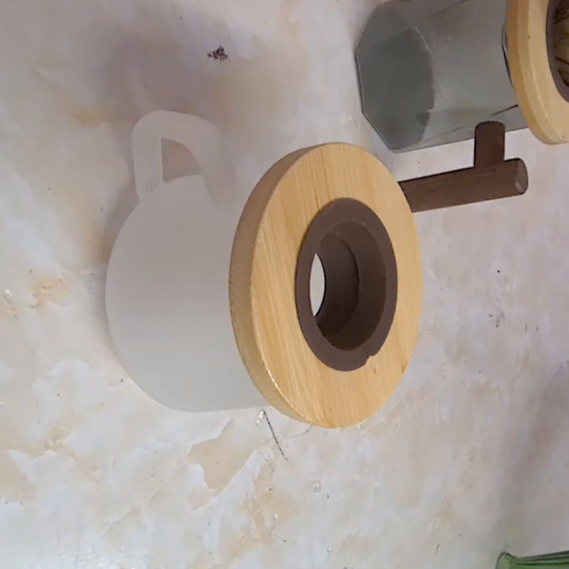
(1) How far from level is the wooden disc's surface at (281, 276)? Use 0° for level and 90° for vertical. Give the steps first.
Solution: Normal (right, down, forward): (0.71, 0.01, -0.70)
Up: (0.71, 0.01, -0.70)
Result: 0 deg
